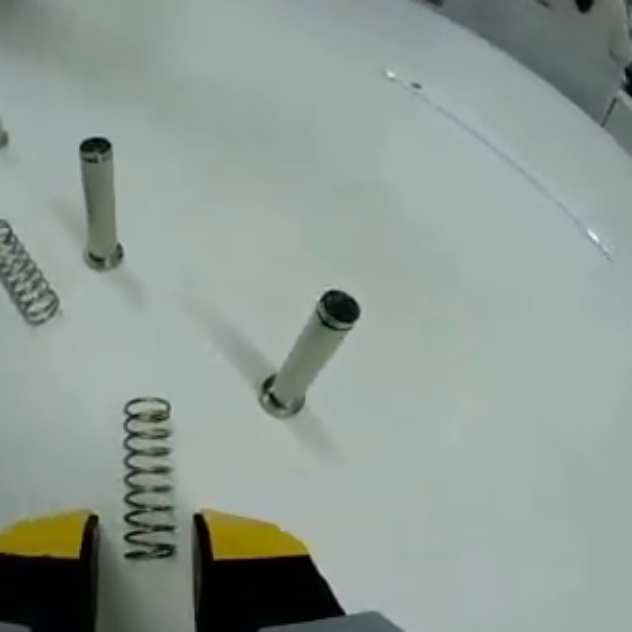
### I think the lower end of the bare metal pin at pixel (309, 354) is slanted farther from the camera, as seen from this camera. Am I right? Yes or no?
Yes.

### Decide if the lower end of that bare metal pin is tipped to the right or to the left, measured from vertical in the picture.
Left.

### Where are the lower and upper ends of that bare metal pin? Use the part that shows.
(269, 413) and (347, 293)

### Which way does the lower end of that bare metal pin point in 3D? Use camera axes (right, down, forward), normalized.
x=-0.33, y=0.57, z=0.75

